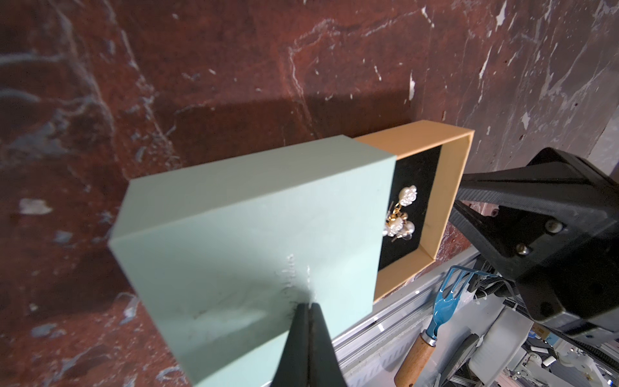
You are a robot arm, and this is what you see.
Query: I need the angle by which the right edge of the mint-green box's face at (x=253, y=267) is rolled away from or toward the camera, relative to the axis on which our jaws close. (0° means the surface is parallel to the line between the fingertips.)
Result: away from the camera by 29°
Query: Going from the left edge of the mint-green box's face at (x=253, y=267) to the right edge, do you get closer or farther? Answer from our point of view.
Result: farther
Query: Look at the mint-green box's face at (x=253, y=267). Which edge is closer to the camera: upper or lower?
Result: the upper edge
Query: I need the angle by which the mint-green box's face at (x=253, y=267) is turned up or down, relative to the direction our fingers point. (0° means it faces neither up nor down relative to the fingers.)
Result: 0°
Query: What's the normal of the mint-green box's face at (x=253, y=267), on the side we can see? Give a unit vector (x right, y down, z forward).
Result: x=0.49, y=0.39, z=-0.77
